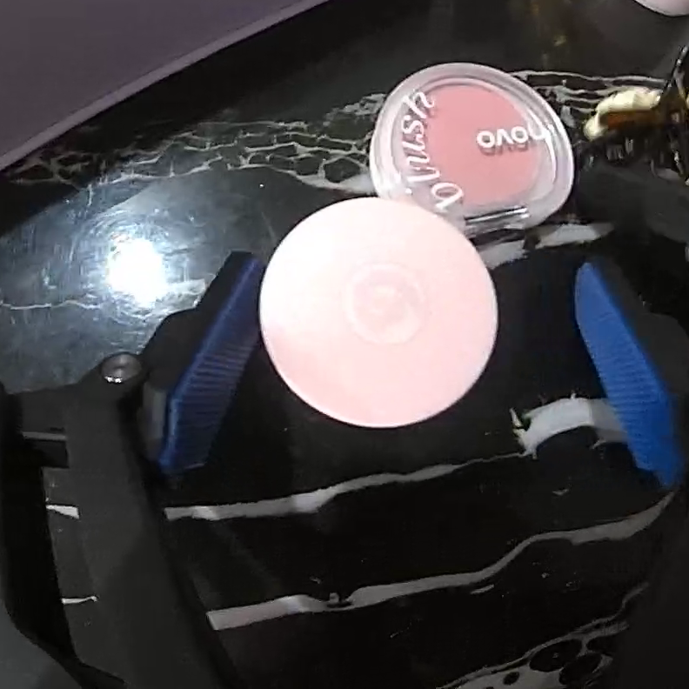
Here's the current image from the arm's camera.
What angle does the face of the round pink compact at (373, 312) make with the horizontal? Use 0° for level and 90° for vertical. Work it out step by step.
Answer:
Normal (right, down, forward): [0.02, -0.09, -1.00]
Up: [0.06, -0.11, -0.99]
Result: 2 degrees
